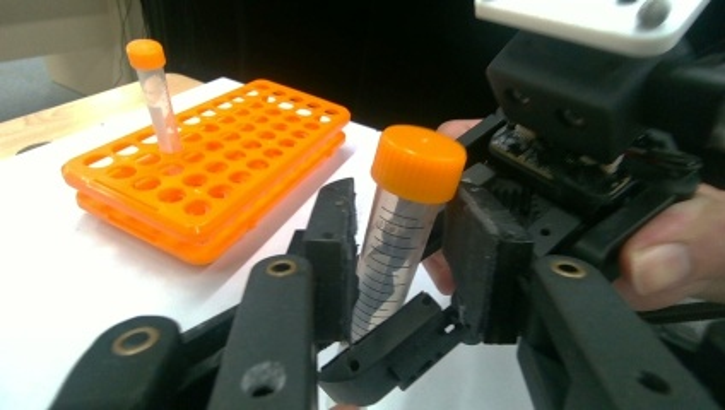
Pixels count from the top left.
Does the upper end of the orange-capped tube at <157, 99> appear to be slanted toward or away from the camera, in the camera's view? toward
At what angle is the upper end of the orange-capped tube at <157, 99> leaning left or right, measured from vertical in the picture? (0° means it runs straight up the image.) left by 15°
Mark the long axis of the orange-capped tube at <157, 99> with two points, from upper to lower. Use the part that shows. <142, 40> and <171, 152>
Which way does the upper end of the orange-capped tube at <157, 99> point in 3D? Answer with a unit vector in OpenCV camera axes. x=0.17, y=-0.66, z=-0.73
